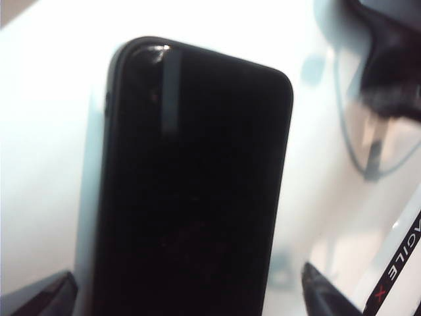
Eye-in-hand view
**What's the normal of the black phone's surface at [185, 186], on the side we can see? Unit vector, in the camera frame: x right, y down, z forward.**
(0.56, 0.22, -0.80)

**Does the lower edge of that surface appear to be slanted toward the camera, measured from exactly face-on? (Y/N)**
N

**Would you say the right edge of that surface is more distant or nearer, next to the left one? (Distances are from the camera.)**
more distant

